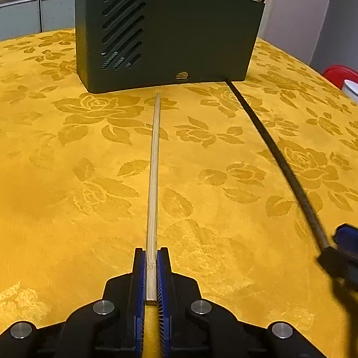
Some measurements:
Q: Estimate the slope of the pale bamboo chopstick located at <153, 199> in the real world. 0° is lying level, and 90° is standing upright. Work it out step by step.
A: Ends: upper <156, 93>; lower <149, 304>
Axis, lower to upper (right, down, forward): (-0.04, -0.69, 0.73)
Up: (0.17, -0.70, -0.70)
Result: 2 degrees
